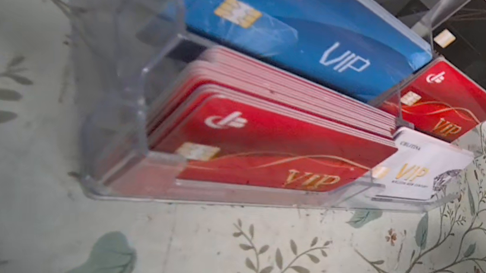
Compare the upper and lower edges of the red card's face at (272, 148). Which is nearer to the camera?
The upper edge
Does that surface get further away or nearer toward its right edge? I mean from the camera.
Further away
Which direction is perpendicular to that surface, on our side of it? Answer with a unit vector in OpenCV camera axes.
(0.20, 0.84, -0.50)
